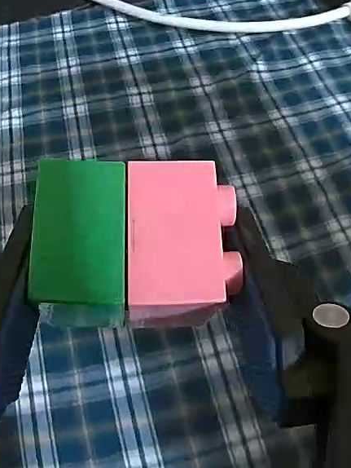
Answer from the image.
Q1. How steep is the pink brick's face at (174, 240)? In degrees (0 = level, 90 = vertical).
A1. 12°.

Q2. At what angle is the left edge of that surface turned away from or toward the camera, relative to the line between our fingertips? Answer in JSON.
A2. {"direction": "away", "degrees": 1}

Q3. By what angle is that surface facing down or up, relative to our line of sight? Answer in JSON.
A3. {"direction": "up", "degrees": 19}

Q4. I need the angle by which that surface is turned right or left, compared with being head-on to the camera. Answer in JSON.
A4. {"direction": "right", "degrees": 5}

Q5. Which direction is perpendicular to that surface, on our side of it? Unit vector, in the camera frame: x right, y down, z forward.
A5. [0.08, -0.33, -0.94]

